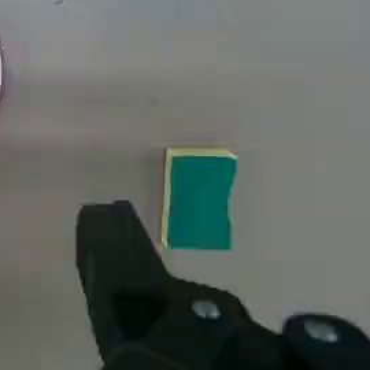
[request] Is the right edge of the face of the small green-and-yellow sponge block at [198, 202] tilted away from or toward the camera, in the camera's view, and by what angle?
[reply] 15° away.
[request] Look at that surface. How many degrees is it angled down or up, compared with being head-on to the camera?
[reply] 22° down.
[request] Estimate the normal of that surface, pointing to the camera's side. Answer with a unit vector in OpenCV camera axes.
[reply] (0.23, 0.34, -0.91)
